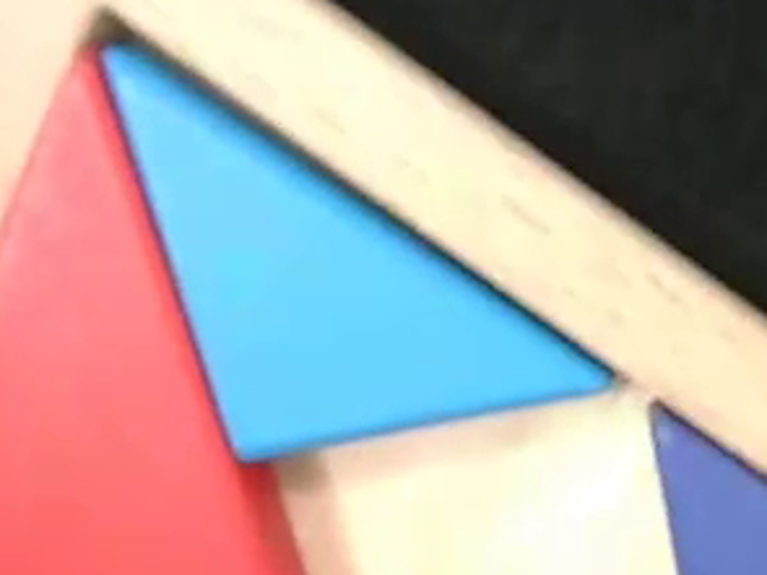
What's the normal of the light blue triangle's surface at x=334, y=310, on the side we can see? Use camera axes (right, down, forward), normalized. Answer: (-0.19, 0.11, -0.98)
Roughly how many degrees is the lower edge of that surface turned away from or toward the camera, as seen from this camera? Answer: 8 degrees away from the camera
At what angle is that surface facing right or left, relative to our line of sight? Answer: 13 degrees left
